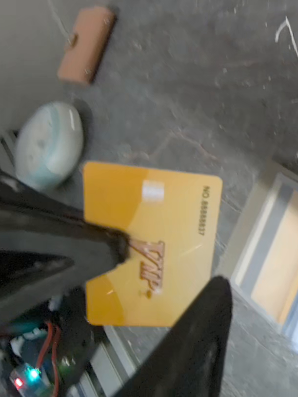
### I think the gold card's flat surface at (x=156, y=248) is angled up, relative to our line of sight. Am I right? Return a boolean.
False

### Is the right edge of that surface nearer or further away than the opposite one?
Nearer

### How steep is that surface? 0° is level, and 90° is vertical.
51 degrees

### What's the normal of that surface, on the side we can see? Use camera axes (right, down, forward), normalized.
[-0.27, 0.54, -0.80]

